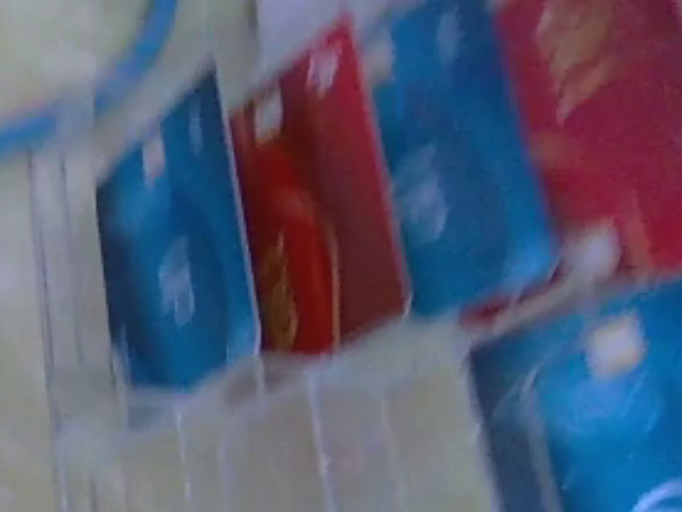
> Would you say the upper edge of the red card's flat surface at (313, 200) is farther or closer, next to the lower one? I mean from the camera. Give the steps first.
Normal (right, down, forward): [-0.49, -0.35, -0.80]
Result: Farther.
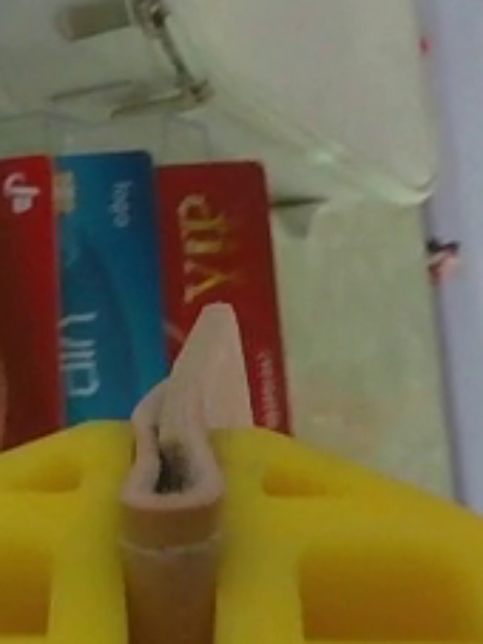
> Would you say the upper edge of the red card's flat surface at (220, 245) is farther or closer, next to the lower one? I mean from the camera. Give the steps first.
Normal (right, down, forward): [0.19, -0.10, -0.98]
Result: Farther.
